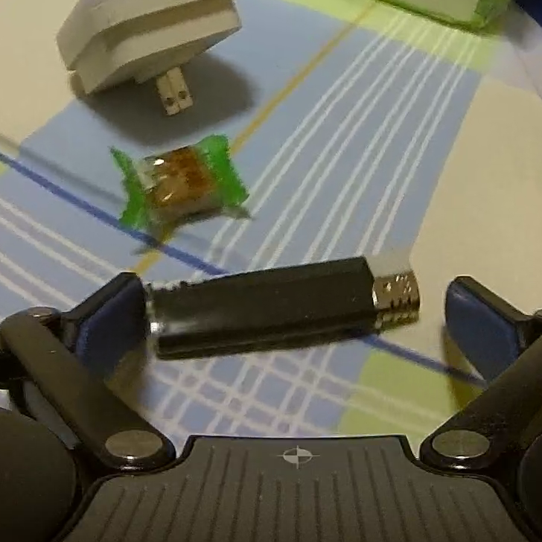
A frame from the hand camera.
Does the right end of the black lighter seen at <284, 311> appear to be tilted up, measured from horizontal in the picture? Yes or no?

Yes

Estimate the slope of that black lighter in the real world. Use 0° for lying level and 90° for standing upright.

3 degrees

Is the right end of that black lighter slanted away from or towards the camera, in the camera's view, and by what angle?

11 degrees away from the camera

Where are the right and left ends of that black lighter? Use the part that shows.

<418, 288> and <148, 328>

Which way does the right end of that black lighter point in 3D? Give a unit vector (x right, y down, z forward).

[0.98, -0.13, 0.17]

